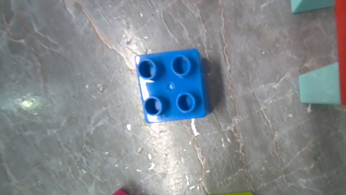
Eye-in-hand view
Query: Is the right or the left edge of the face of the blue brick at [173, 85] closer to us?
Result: Right
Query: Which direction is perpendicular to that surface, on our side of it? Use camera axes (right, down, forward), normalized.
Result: [-0.34, -0.01, -0.94]
